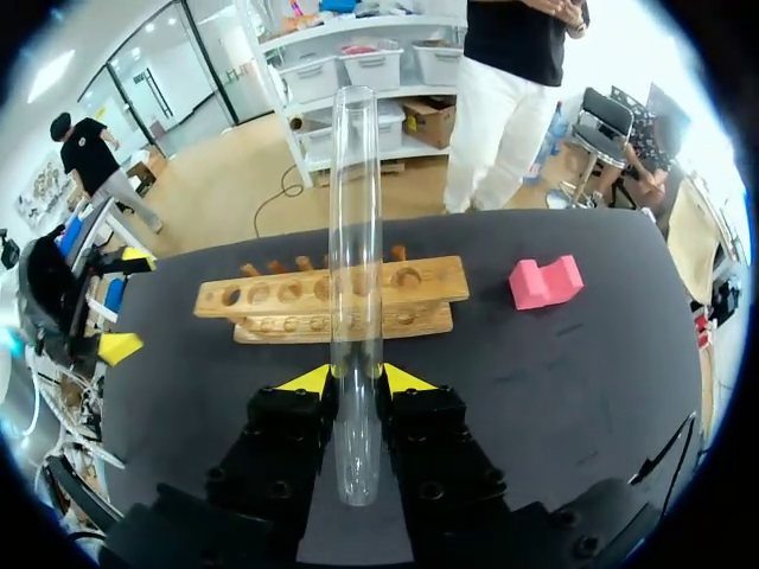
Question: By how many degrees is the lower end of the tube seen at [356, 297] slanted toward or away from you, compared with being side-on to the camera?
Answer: toward by 1 degree

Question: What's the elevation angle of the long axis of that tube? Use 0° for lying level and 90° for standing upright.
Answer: 25 degrees

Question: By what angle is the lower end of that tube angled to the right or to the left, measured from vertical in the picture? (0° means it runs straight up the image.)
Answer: right by 1 degree

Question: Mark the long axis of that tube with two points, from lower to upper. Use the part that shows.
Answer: [362, 505] and [354, 87]

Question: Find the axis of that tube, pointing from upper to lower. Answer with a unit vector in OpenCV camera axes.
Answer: x=0.02, y=1.00, z=-0.06

